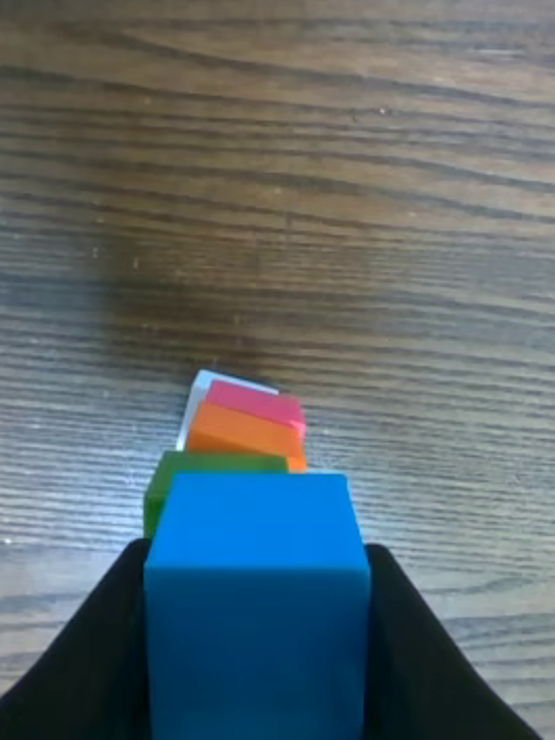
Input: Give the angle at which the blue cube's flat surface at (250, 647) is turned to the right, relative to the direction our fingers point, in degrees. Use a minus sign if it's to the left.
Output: 2
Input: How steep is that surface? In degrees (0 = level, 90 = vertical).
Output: 2 degrees
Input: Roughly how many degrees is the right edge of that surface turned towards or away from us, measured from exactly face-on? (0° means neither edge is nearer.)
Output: 1 degree away
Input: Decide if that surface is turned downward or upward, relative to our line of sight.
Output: down
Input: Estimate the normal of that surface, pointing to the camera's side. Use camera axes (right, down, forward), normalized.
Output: (0.06, 0.16, -0.99)
